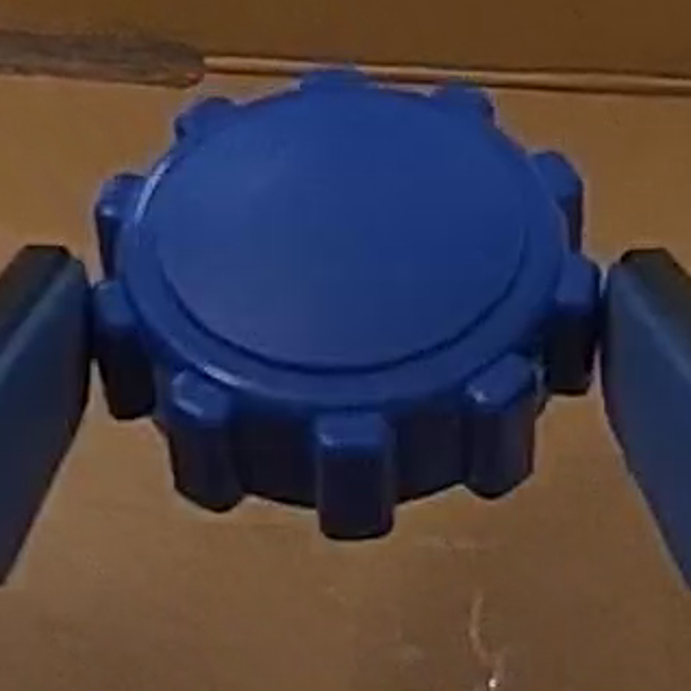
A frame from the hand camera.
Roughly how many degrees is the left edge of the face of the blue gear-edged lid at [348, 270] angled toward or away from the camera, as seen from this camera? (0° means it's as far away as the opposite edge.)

1 degree toward

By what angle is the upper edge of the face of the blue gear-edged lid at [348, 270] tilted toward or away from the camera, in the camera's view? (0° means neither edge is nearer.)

36 degrees away

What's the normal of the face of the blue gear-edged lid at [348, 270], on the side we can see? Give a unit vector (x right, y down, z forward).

(0.02, -0.54, -0.84)

